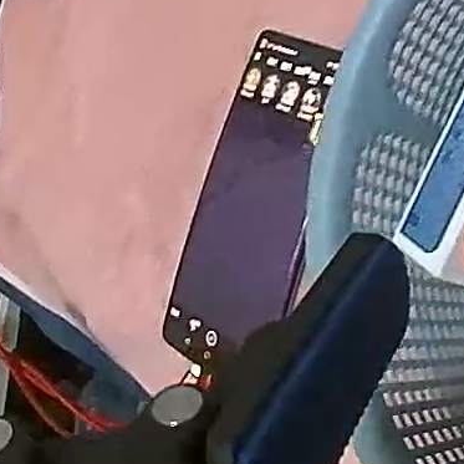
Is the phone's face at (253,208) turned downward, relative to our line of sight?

no

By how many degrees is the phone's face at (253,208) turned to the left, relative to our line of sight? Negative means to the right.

41

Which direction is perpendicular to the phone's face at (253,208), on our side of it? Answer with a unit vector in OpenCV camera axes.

(-0.67, -0.15, -0.72)

